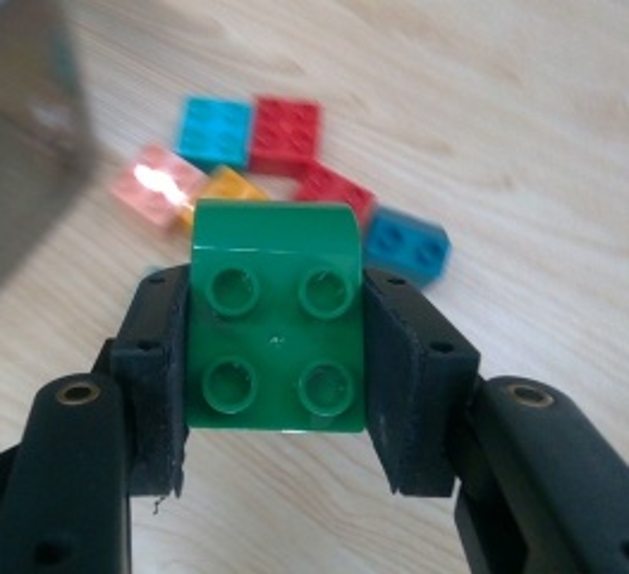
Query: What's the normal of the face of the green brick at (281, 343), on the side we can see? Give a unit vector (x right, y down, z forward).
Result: [0.15, -0.02, -0.99]
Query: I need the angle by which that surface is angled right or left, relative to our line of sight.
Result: 5° right
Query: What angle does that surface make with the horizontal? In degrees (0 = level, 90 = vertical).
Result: 18°
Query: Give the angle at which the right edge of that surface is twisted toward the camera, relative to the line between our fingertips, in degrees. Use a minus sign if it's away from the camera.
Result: 2
